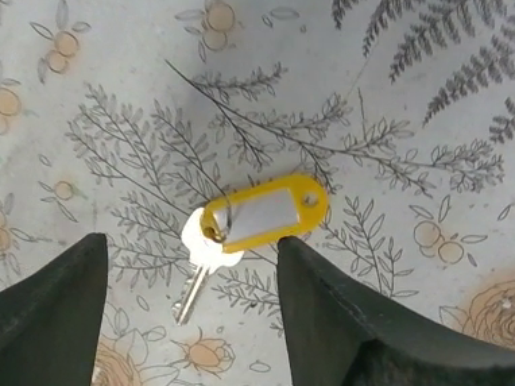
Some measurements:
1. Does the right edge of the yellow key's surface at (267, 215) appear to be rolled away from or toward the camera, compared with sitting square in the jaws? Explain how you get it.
Normal (right, down, forward): [-0.13, 0.25, -0.96]
Line between the fingertips: [0.99, 0.00, 0.11]
Result: toward
